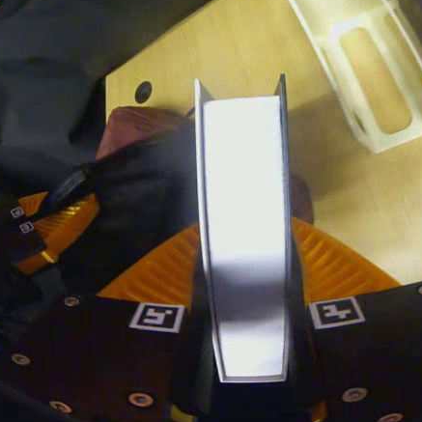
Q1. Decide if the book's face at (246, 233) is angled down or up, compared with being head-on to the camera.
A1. Down.

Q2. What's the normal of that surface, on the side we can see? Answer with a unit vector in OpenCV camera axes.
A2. (-0.18, 0.15, -0.97)

